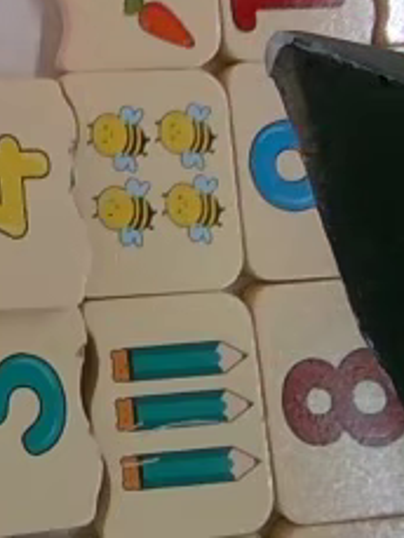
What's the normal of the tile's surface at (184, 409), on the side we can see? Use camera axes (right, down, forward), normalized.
x=0.39, y=0.09, z=-0.92
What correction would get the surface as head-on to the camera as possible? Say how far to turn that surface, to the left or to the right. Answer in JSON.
{"turn": "left", "degrees": 22}
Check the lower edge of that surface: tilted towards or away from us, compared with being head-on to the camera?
away
